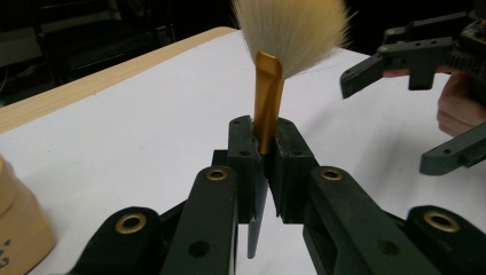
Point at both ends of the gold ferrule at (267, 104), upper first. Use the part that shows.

(272, 52) and (263, 154)

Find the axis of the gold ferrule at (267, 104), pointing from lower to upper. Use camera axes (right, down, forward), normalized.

(0.02, -0.81, -0.59)

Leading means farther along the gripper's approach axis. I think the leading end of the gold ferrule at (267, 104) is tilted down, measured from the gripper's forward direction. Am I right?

yes

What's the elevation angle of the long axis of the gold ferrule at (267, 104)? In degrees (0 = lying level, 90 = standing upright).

85 deg

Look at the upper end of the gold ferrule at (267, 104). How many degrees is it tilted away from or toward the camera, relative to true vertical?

5 deg away from the camera

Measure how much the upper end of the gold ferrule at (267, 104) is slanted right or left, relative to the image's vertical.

5 deg right

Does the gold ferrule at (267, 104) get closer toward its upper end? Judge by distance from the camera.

yes

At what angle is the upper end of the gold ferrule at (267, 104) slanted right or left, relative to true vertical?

2 deg left

